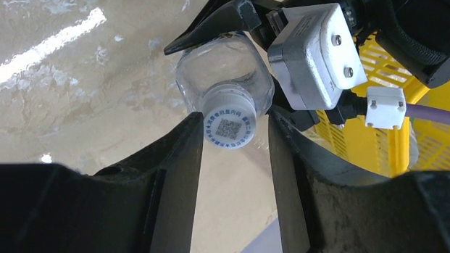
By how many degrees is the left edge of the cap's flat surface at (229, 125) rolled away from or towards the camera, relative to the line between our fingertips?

Towards the camera by 4 degrees.

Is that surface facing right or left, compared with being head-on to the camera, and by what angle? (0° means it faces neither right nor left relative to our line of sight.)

Right by 3 degrees.

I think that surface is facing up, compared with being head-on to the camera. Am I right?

No.

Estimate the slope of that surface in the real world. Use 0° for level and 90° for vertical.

28 degrees.

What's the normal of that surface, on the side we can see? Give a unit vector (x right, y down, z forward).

x=0.03, y=0.50, z=-0.87

